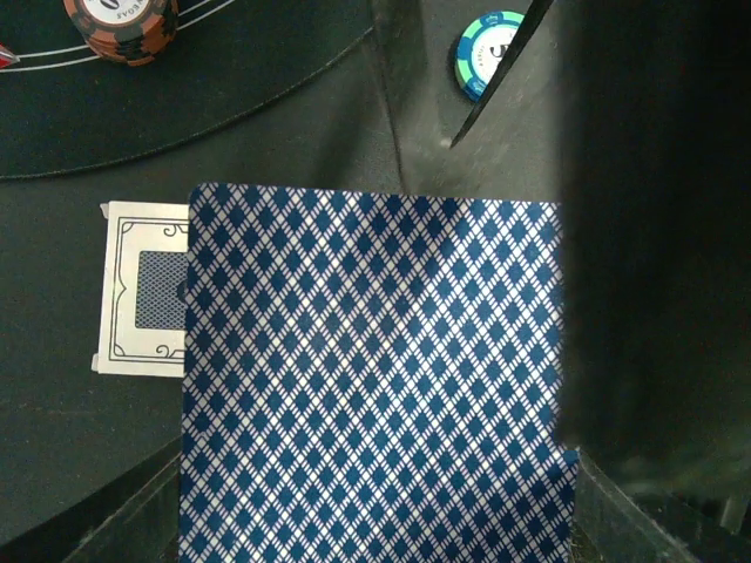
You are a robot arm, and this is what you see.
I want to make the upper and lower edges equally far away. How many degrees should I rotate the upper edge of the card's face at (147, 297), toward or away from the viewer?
Turn it 2° toward the viewer
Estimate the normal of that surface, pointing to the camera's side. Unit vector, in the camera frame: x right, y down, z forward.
(-0.01, -0.06, -1.00)
